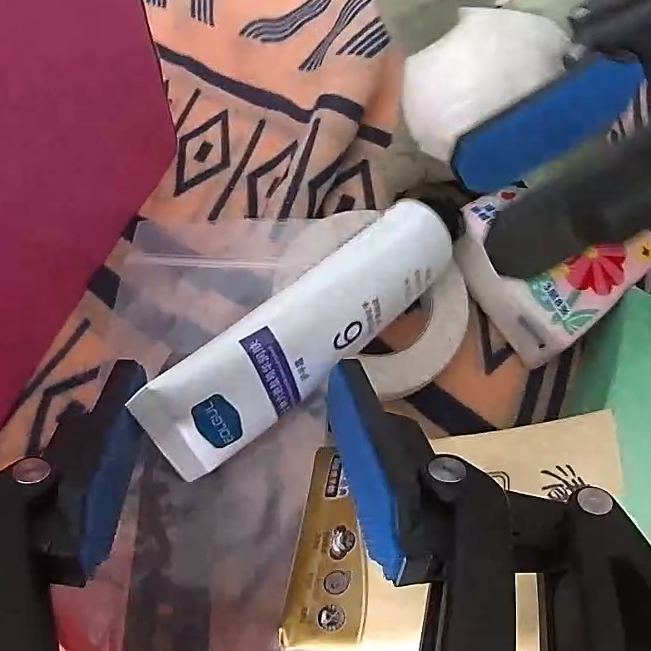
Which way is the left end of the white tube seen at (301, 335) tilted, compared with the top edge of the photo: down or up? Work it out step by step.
Ends: left (156, 445); right (441, 218)
Result: Down
